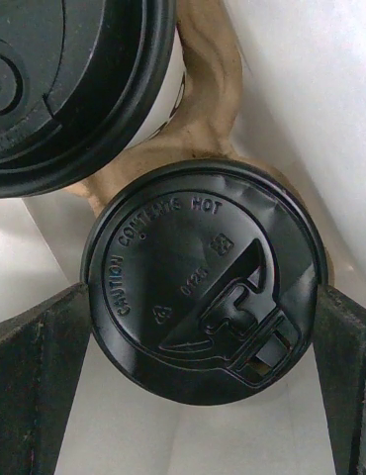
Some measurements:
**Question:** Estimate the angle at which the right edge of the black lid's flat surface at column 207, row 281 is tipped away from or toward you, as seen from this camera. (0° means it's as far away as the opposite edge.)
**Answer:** 5 degrees toward me.

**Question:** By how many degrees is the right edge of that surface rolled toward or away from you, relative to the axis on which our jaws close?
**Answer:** 4 degrees toward me.

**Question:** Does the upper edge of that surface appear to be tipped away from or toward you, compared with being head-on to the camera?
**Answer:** Toward me.

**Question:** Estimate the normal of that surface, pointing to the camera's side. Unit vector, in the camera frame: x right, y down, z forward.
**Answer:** [-0.14, 0.30, -0.94]

